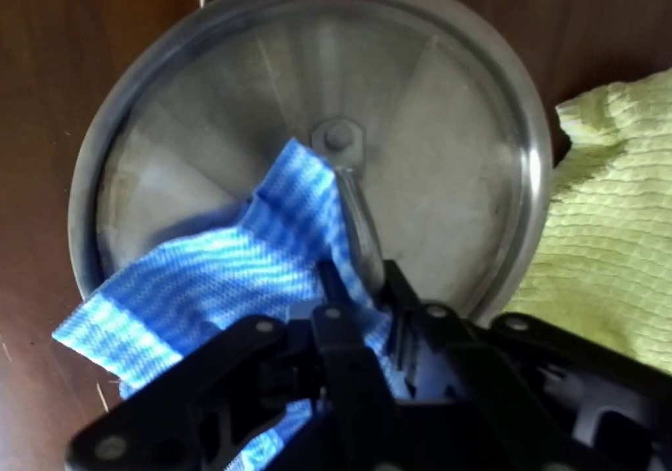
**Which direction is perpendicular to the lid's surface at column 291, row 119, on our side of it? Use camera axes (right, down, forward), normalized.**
(0.21, 0.34, -0.92)

